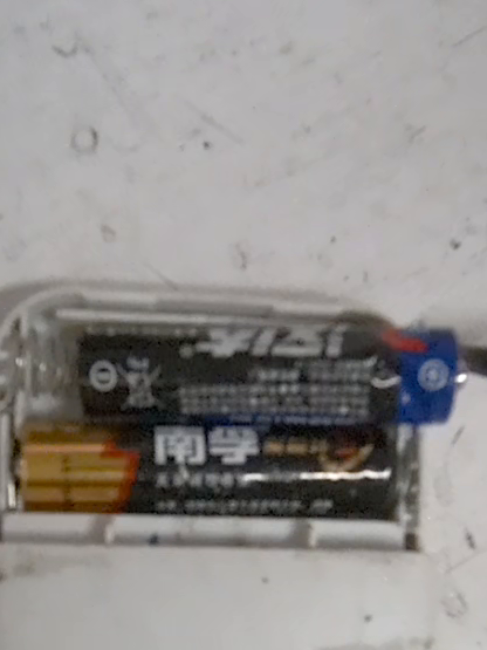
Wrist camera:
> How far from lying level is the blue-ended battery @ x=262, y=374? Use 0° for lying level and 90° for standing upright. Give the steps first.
Ends: right x=459, y=378; left x=72, y=370
Axis, left to right (right, down, forward): [0.99, 0.03, 0.11]
Up: [0.20, -0.29, -0.94]
Result: 5°
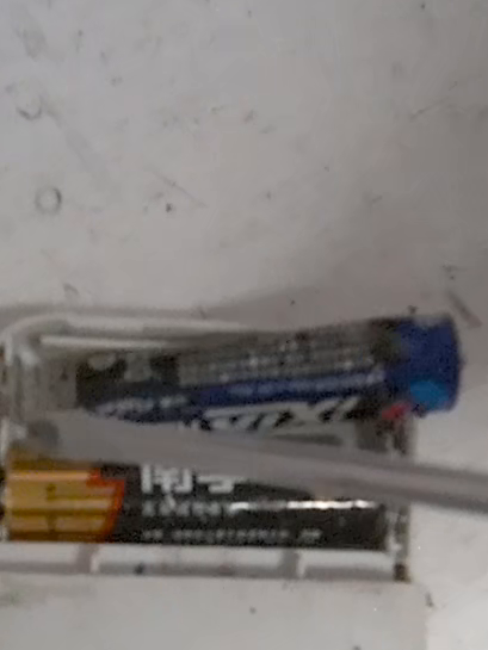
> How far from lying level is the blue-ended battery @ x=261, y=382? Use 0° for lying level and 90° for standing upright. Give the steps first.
Ends: right x=459, y=371; left x=73, y=393
Axis, left to right (right, down, forward): [1.00, -0.04, -0.01]
Up: [0.24, -0.34, -0.91]
Result: 15°
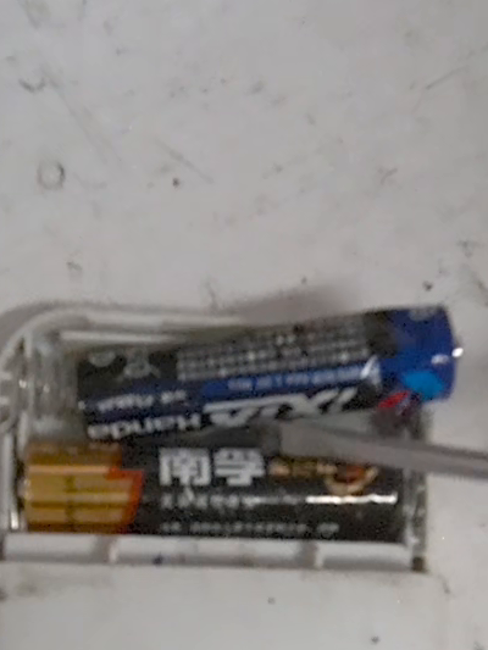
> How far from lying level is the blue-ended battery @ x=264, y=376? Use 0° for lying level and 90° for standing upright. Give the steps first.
Ends: right x=460, y=345; left x=78, y=405
Axis, left to right (right, down, forward): [0.99, -0.13, 0.09]
Up: [0.22, -0.33, -0.92]
Result: 10°
